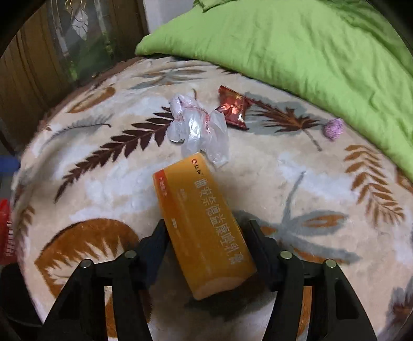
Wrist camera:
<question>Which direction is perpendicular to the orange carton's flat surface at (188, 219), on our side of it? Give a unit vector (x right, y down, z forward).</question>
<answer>(-0.12, -0.57, -0.81)</answer>
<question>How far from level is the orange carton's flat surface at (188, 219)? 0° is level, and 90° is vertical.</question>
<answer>5°.</answer>
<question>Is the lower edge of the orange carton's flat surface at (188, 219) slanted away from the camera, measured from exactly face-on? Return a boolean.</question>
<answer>False</answer>
